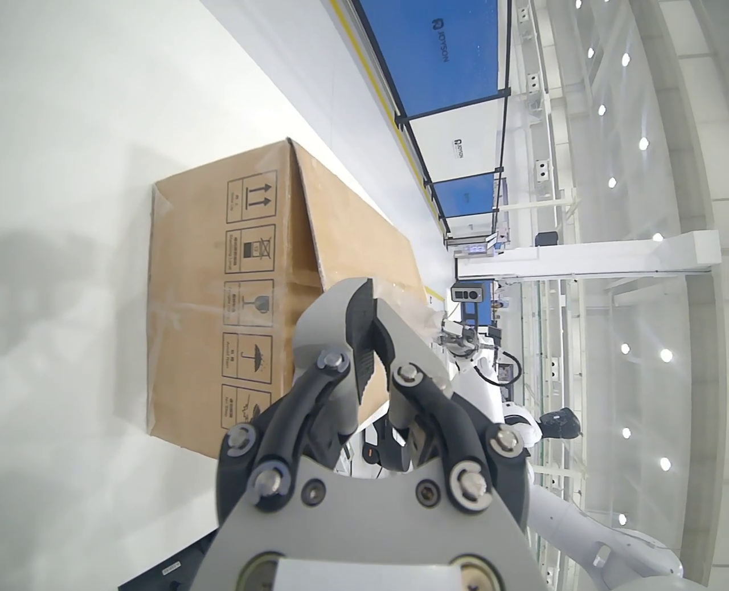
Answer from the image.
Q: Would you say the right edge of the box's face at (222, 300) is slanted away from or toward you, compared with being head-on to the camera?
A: Toward me.
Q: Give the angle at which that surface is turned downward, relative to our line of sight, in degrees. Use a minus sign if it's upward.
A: -3
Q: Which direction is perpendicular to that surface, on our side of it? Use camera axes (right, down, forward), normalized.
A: x=-0.41, y=-0.05, z=-0.91
